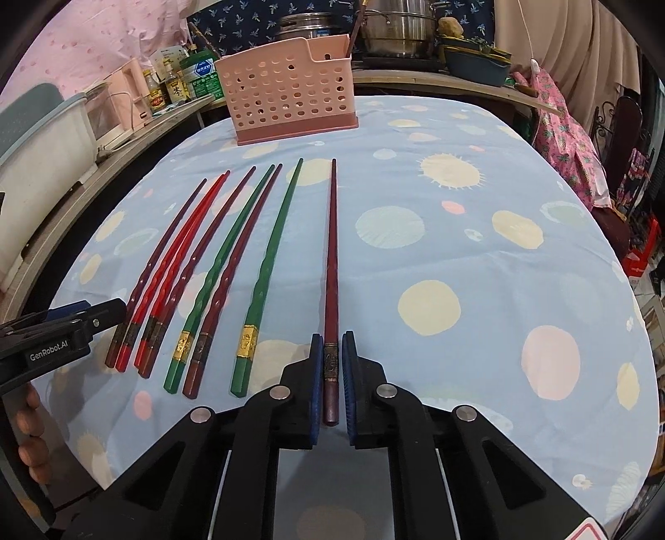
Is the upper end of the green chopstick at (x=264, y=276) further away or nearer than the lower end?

Further away

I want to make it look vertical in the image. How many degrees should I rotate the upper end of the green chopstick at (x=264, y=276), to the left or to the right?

Turn it left by 15°

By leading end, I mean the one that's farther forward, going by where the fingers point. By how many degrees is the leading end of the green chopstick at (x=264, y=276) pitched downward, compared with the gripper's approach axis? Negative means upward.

-37

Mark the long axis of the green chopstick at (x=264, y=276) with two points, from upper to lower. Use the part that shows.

(x=302, y=158) and (x=237, y=396)

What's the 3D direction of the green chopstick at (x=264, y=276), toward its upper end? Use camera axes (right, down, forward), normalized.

[0.06, -0.77, 0.64]

